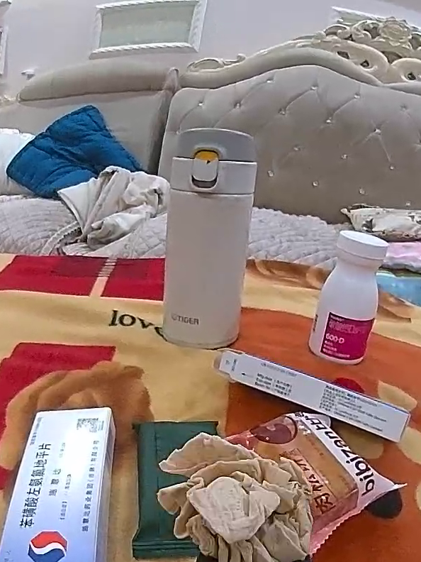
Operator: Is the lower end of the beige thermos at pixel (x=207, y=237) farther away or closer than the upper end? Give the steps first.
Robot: Ends: lower (x=200, y=348); upper (x=217, y=128)
Axis, upper to lower (right, down, forward): (-0.06, 0.93, 0.36)
Result: Farther away
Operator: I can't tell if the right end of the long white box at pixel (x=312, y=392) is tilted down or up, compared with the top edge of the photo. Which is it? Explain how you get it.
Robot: Ends: right (x=405, y=429); left (x=218, y=359)
Result: Down
